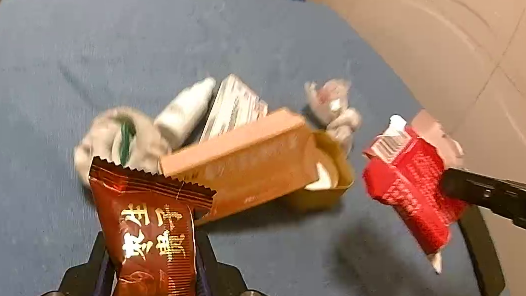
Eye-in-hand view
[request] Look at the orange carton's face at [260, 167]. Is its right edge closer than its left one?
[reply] No.
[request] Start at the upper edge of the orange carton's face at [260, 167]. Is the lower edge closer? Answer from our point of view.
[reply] No.
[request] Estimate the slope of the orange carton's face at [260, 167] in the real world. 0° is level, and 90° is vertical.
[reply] 57°.
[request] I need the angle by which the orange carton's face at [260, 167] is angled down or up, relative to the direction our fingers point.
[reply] Down by 4°.
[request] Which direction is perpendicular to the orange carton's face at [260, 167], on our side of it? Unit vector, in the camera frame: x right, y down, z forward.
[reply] (0.40, 0.30, -0.87)
